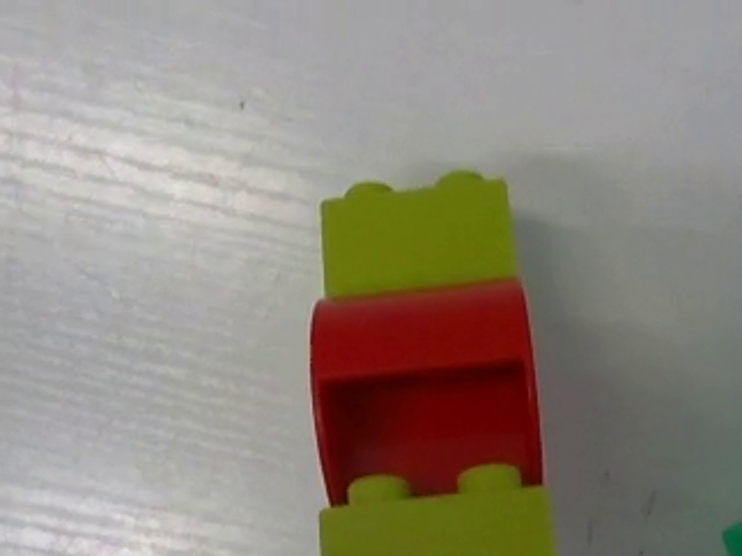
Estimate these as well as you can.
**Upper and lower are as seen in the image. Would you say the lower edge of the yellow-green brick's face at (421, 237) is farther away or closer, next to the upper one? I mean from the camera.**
Closer.

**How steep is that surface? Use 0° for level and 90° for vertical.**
25 degrees.

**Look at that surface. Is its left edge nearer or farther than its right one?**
Farther.

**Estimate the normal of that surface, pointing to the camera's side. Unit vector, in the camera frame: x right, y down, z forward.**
(-0.18, -0.45, -0.88)

